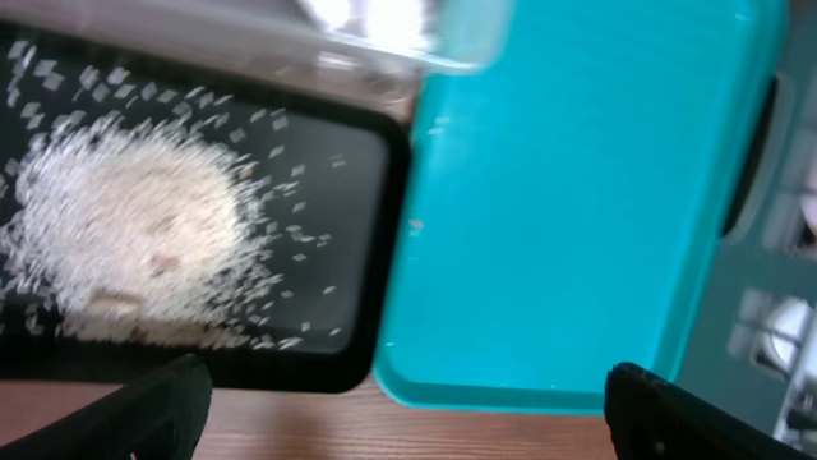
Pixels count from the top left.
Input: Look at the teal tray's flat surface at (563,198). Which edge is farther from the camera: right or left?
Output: right
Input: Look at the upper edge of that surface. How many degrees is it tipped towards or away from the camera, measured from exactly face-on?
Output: 7° towards
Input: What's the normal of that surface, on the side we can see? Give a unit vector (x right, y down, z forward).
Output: [0.27, 0.16, -0.95]
